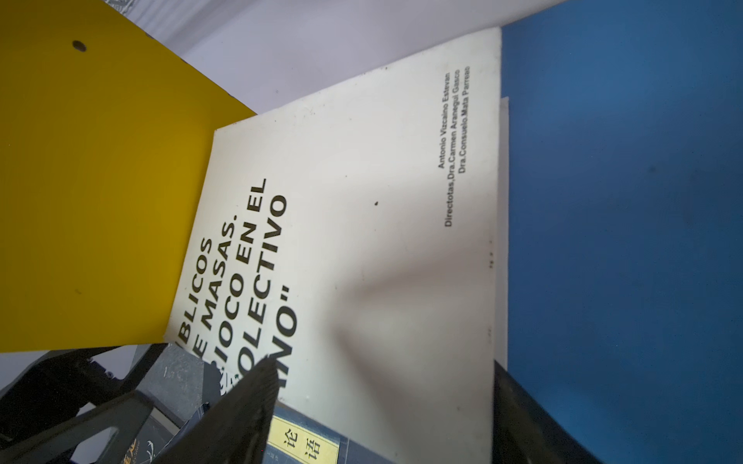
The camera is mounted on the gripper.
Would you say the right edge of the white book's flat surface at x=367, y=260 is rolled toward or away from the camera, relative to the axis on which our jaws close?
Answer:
Toward the camera
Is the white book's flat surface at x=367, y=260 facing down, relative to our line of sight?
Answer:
No
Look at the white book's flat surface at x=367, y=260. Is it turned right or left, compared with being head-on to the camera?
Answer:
Left
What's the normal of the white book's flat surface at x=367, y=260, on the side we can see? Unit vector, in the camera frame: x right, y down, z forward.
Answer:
(-0.54, -0.21, -0.81)
